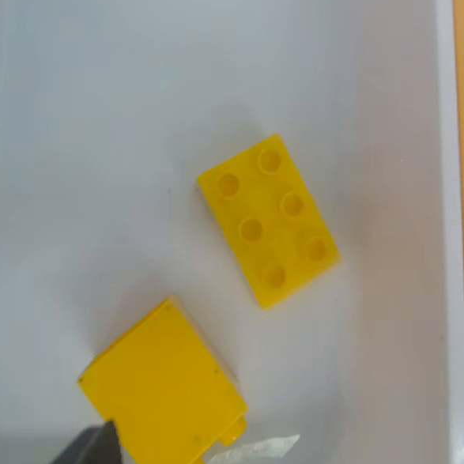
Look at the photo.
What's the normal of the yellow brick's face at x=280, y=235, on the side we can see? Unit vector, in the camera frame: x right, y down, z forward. [0.02, -0.03, -1.00]
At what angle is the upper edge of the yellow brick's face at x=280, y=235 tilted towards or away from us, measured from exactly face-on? 1 deg away from us
